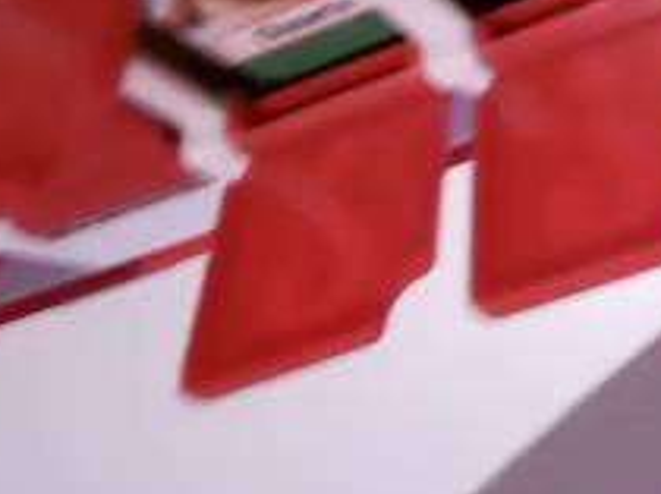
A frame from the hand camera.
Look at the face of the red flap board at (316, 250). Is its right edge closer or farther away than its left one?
closer
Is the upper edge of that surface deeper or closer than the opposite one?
deeper
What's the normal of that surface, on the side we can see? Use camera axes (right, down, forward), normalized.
[-0.52, -0.49, -0.70]
